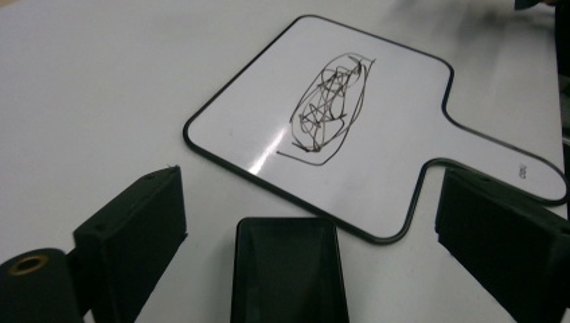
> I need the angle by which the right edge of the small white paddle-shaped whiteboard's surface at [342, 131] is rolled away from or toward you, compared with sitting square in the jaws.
Away from me by 3 degrees
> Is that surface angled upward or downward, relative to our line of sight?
Upward
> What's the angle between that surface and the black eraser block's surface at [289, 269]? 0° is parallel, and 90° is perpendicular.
1 degree
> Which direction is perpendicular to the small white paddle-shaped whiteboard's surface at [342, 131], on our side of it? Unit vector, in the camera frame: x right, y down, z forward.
(0.06, -0.58, -0.81)
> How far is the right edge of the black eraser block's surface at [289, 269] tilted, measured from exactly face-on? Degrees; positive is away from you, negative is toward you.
5
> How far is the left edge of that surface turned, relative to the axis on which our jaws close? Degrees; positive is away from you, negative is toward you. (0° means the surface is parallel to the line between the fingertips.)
-4
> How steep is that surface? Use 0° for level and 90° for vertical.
1 degree
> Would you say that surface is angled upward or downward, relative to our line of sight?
Upward
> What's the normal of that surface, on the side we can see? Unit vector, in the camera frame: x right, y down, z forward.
(0.07, -0.59, -0.81)
